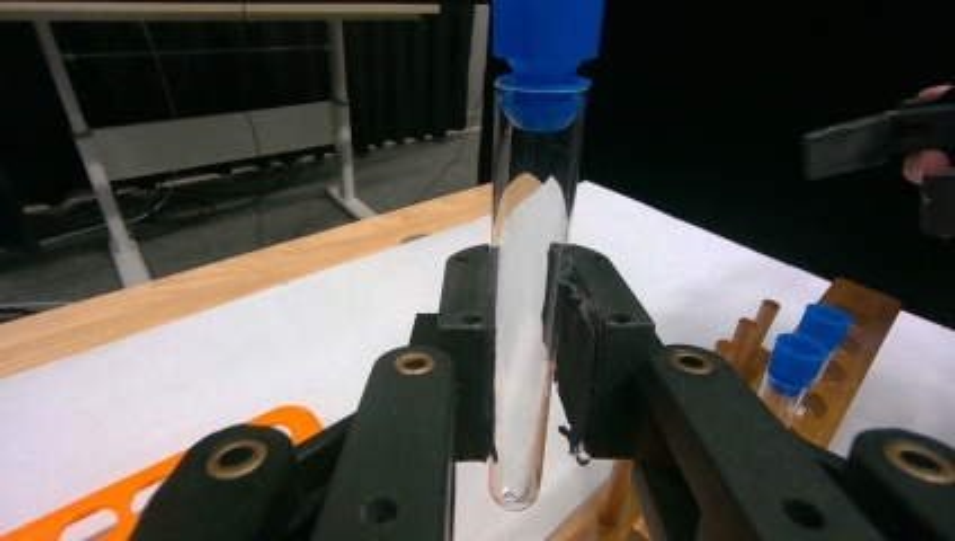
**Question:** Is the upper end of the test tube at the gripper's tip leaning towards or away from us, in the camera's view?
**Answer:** Towards

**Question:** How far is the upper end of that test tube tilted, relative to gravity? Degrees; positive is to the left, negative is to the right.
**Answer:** 5

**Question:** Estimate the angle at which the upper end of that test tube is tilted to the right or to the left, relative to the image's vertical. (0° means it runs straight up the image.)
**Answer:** 3 degrees right

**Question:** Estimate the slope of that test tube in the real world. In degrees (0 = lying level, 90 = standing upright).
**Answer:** 85 degrees

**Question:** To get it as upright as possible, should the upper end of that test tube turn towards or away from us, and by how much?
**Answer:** Turn it 2 degrees towards us

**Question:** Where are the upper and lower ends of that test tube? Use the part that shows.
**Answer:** column 536, row 78 and column 517, row 509

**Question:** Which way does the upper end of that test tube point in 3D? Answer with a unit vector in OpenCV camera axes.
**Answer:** [-0.01, -0.88, -0.48]

